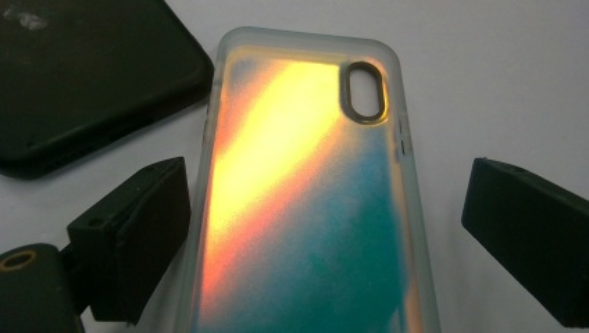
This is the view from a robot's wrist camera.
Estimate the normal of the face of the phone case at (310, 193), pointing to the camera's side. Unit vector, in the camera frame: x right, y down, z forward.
(0.14, -0.41, -0.90)

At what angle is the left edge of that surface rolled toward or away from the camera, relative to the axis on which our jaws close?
8 degrees toward the camera.

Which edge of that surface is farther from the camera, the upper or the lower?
The upper edge.

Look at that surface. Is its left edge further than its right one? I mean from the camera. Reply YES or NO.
NO

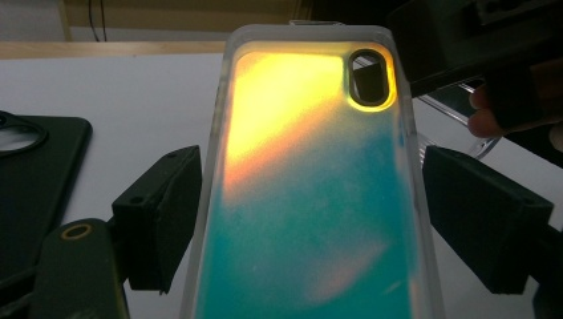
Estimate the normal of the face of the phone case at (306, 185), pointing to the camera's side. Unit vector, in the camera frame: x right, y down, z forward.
(-0.02, -0.42, -0.91)

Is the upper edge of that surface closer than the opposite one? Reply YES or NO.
NO

